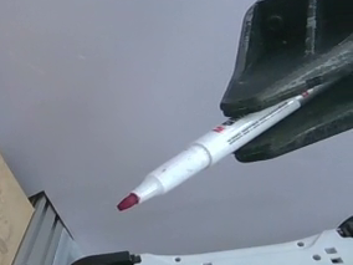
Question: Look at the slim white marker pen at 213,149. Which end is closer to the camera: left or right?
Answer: left

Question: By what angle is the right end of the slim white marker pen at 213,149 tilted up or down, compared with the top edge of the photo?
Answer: up by 31 degrees

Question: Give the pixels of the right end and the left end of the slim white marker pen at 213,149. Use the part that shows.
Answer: 327,81 and 116,206

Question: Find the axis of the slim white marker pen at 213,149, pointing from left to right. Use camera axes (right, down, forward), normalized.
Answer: x=0.69, y=-0.42, z=0.60

